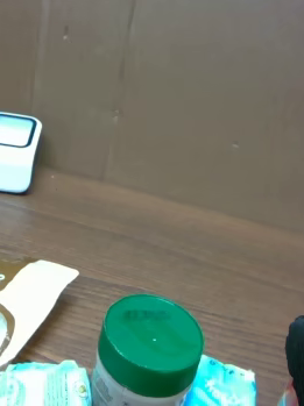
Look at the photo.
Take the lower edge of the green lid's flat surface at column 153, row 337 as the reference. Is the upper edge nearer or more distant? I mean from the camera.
More distant
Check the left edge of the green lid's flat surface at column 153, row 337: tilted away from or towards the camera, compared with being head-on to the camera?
Towards
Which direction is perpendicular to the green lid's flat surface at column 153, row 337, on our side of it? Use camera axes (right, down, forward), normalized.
(0.21, -0.86, -0.46)
